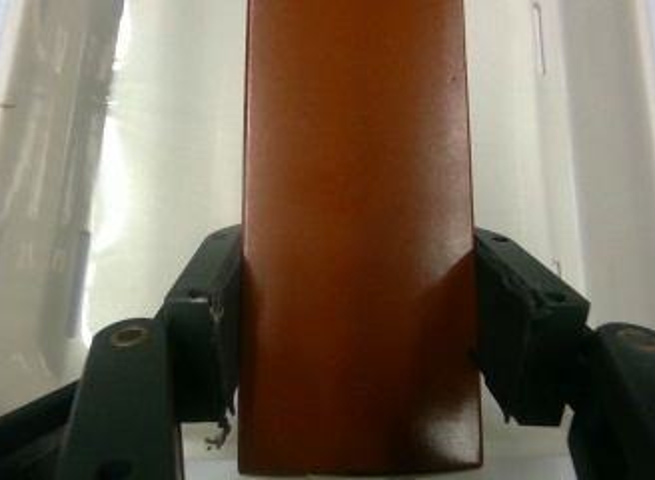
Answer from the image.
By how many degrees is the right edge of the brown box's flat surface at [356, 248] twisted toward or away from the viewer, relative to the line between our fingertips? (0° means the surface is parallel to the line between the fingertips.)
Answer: away by 1 degree
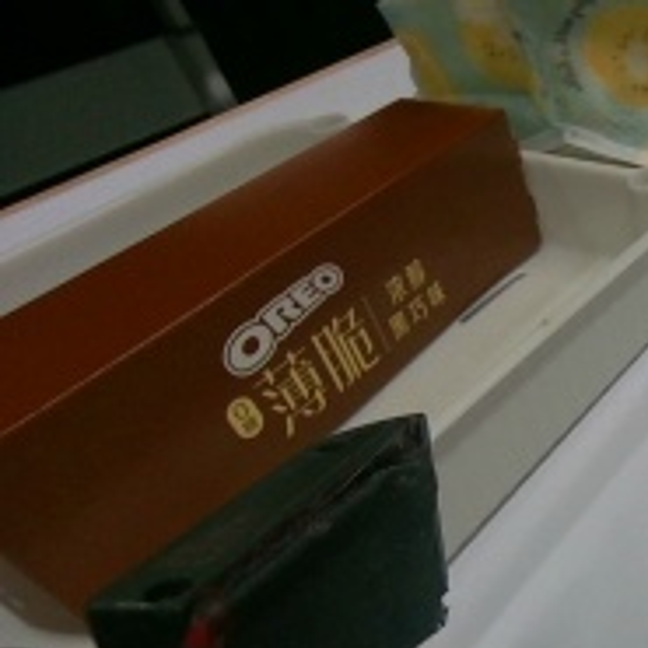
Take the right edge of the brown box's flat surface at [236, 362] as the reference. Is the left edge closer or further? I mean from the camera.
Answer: closer
